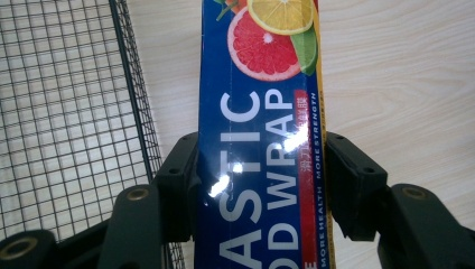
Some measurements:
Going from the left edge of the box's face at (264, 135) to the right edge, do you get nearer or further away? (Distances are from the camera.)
further away

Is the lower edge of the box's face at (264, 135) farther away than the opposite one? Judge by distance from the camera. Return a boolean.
false

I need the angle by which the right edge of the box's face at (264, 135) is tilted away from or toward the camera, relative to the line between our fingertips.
away by 4 deg

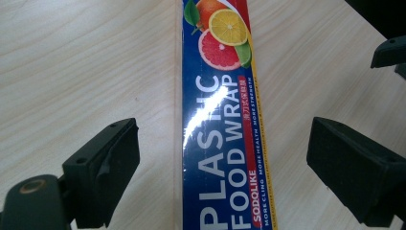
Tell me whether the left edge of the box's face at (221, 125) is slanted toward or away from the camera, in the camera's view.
toward

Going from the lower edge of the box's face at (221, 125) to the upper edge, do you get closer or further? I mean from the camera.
further

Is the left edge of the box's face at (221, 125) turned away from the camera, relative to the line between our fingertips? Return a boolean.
false

